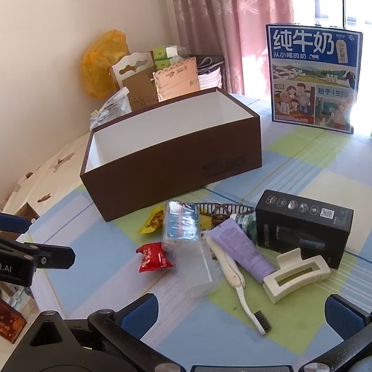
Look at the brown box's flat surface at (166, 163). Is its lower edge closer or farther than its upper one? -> farther
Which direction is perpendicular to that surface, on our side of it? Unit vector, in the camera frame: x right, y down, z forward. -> [0.23, 0.55, -0.81]
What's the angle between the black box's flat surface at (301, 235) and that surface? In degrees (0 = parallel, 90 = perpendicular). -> 48 degrees
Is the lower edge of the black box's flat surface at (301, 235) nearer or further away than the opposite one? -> further away
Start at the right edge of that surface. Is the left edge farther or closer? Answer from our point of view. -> farther
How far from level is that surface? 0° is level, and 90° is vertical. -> 85 degrees
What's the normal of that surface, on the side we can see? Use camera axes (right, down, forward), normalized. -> [-0.56, 0.54, -0.62]
